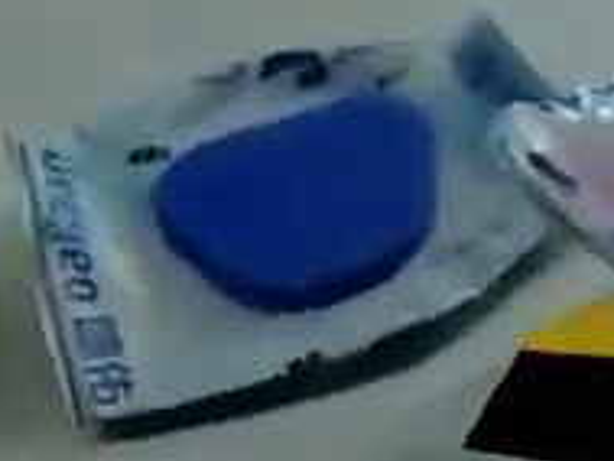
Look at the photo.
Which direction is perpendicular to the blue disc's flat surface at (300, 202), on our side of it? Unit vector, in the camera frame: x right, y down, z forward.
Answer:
x=-0.08, y=-0.52, z=-0.85
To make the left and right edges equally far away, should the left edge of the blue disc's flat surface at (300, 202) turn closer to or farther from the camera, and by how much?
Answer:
Turn it closer to the camera by 6°.
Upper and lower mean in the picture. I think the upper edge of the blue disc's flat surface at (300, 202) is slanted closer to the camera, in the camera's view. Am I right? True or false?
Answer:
False.
